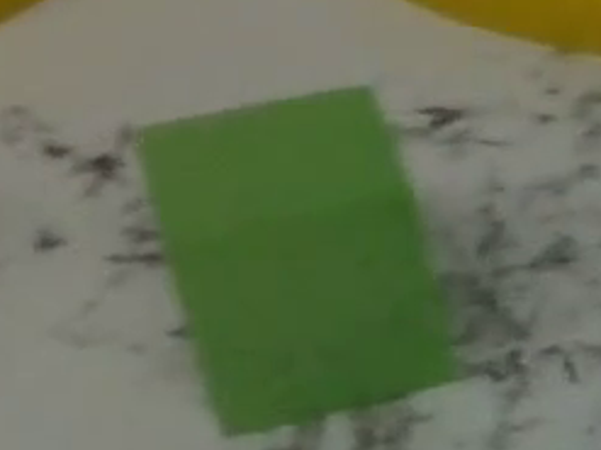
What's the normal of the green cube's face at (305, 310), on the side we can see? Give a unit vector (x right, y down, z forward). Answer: [0.10, 0.44, -0.89]
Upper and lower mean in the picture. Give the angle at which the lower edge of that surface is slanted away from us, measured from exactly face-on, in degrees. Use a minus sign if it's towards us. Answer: 28
